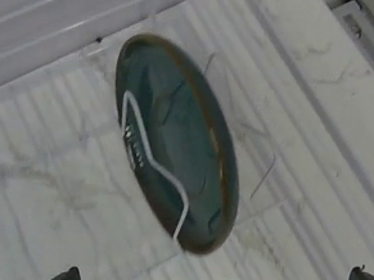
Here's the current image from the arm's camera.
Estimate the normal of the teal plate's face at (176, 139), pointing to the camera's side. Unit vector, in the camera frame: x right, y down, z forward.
x=-0.85, y=0.26, z=-0.45
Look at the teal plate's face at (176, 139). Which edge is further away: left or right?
the left edge
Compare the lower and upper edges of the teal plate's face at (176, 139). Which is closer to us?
the upper edge
